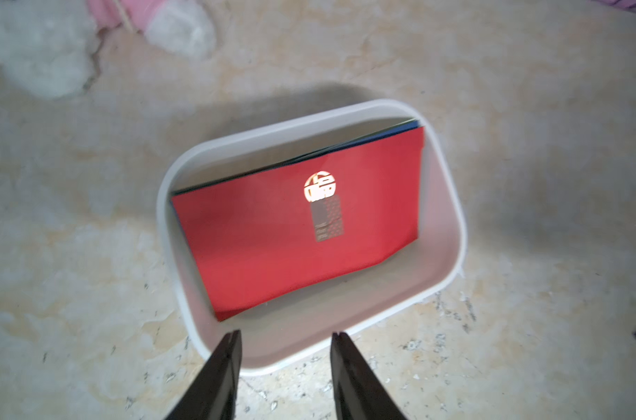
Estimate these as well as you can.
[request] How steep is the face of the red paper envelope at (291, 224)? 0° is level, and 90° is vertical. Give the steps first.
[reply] Normal (right, down, forward): x=0.36, y=0.28, z=-0.89
Up: x=0.31, y=-0.13, z=-0.94
Result: 24°.
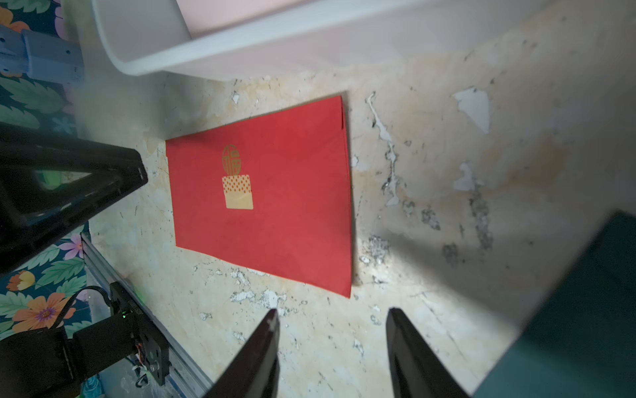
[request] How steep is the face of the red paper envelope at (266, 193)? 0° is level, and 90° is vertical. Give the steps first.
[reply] Normal (right, down, forward): x=-0.56, y=0.15, z=-0.81
Up: x=-0.56, y=0.15, z=-0.81
Result: 0°.
